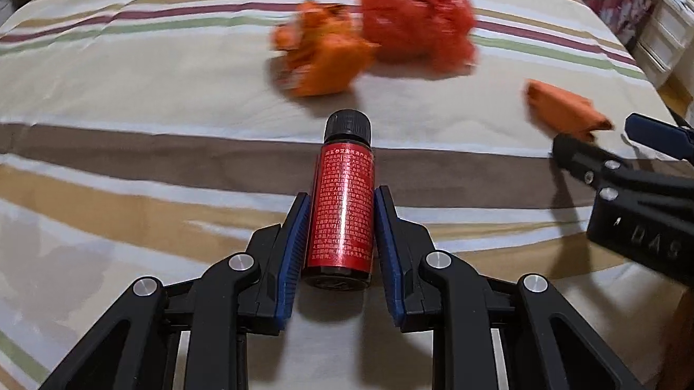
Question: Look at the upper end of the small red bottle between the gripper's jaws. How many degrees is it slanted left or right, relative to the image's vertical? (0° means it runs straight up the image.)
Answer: 4° right

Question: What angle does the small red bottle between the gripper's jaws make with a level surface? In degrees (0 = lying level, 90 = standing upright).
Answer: 4°

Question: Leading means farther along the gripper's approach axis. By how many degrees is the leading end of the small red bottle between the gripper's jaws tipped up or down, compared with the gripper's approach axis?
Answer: 32° up

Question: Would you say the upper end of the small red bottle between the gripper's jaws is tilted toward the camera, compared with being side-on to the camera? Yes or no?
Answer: no

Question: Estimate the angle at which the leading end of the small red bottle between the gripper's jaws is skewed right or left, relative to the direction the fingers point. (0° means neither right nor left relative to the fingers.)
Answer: 5° right

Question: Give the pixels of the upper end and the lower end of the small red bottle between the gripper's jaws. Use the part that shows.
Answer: 351,109 and 338,289

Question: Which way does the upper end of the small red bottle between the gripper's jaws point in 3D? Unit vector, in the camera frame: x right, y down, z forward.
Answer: x=0.06, y=-0.87, z=0.50

